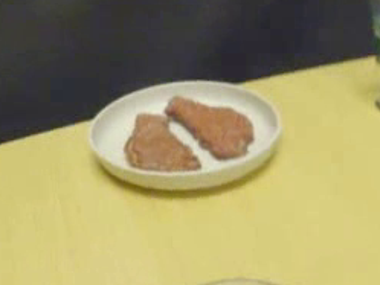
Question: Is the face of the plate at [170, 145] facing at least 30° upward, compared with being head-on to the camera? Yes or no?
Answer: Yes.

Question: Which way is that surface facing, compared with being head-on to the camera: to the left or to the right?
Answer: To the left.

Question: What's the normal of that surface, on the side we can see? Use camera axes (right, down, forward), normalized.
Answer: (-0.12, -0.81, -0.57)

